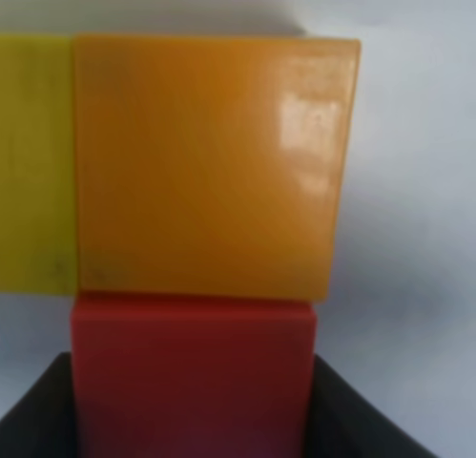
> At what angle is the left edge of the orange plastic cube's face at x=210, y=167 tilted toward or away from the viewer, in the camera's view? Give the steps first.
Normal (right, down, forward): x=0.08, y=0.30, z=-0.95
Result: toward the viewer by 2 degrees
